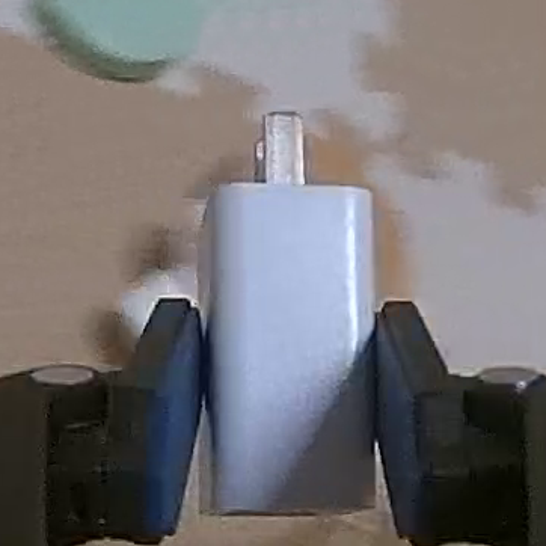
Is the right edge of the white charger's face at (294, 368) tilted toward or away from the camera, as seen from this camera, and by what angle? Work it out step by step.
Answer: Normal (right, down, forward): [0.08, -0.12, -0.99]
Result: 5° away from the camera
